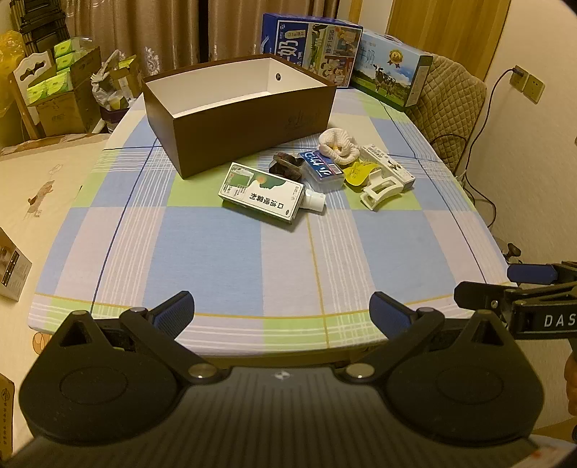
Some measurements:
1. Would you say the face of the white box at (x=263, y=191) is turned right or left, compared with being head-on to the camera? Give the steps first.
Normal (right, down, forward): (-0.08, -0.15, -0.98)
Result: left
